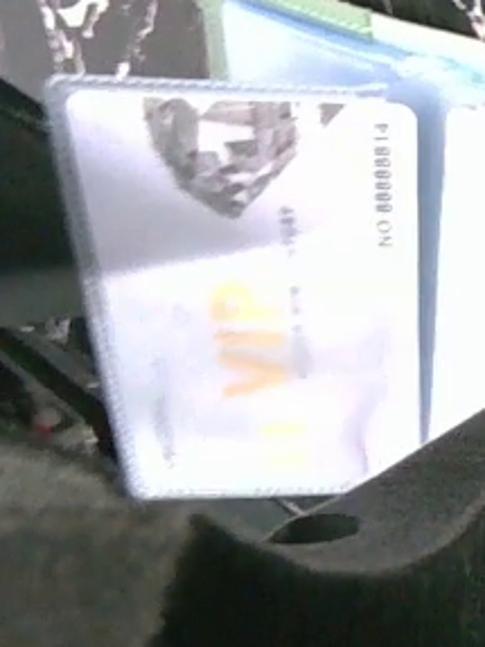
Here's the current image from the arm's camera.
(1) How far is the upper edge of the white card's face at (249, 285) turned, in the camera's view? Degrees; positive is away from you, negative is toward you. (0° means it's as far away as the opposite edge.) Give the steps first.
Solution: Normal (right, down, forward): (-0.17, 0.52, -0.83)
Result: -30
